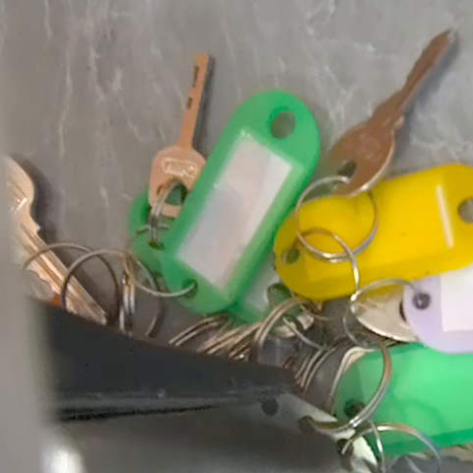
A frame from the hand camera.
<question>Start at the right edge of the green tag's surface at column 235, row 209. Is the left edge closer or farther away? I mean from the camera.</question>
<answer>Farther away.</answer>
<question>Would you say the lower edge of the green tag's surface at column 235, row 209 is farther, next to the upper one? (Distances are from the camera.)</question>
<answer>No.</answer>
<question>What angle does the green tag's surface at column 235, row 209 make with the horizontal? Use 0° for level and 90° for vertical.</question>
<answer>4°.</answer>
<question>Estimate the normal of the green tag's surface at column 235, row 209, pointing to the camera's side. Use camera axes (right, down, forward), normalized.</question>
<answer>(-0.35, -0.21, -0.91)</answer>
